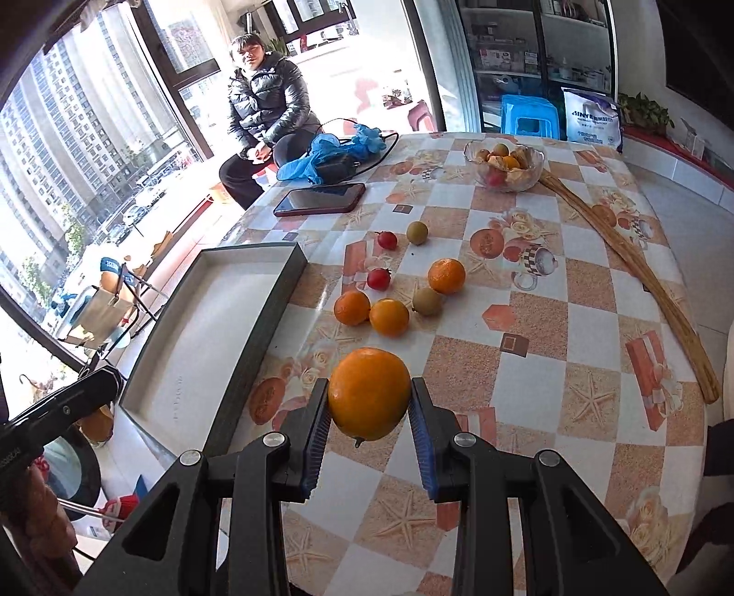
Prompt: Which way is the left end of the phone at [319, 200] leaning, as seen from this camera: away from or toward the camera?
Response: Away

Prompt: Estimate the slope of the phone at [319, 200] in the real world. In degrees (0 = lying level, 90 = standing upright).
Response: 0 degrees

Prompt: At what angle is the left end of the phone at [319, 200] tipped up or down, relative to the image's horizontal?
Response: Down by 7 degrees

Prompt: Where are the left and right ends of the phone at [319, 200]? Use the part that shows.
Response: [272, 207] and [366, 195]

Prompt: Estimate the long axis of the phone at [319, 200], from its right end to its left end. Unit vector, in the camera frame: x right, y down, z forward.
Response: x=-0.93, y=-0.06, z=0.36

